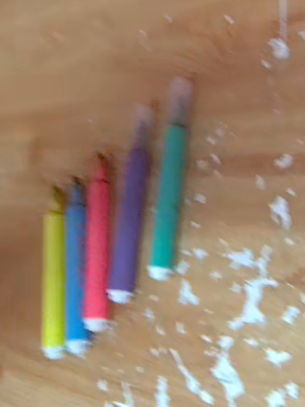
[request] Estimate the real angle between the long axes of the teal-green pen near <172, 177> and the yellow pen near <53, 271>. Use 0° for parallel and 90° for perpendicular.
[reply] 15 degrees
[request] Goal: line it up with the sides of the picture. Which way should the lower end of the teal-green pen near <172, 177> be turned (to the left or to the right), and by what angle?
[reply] turn it 6 degrees right
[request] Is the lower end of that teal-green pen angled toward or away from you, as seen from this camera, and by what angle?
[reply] 19 degrees toward
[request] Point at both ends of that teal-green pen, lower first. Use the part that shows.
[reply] <161, 280> and <182, 77>
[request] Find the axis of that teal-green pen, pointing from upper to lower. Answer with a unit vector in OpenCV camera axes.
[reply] x=-0.11, y=0.96, z=-0.27
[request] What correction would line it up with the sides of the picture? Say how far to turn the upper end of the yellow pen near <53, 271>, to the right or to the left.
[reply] turn it 1 degree left
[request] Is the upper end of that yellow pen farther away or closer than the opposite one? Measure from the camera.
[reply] farther away
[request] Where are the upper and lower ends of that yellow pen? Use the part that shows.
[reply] <54, 187> and <52, 358>
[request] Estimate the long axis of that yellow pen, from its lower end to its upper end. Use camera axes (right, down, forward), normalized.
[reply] x=-0.09, y=-0.90, z=0.42
